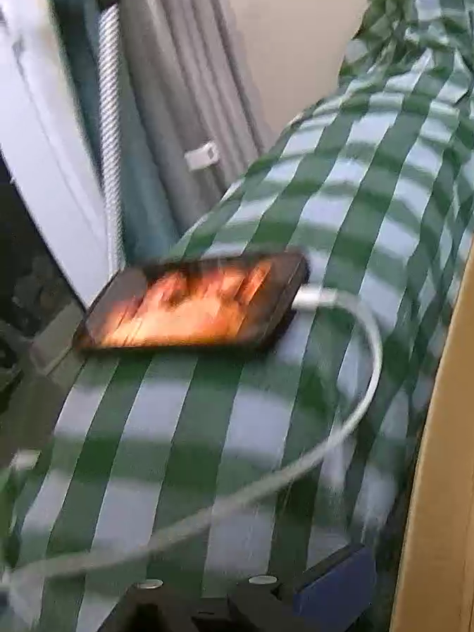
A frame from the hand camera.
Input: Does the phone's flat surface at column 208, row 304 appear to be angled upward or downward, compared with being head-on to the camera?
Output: Upward.
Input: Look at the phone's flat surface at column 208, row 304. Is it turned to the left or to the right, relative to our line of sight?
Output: To the left.
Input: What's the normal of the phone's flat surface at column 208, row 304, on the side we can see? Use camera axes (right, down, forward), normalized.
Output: x=-0.36, y=-0.72, z=-0.59
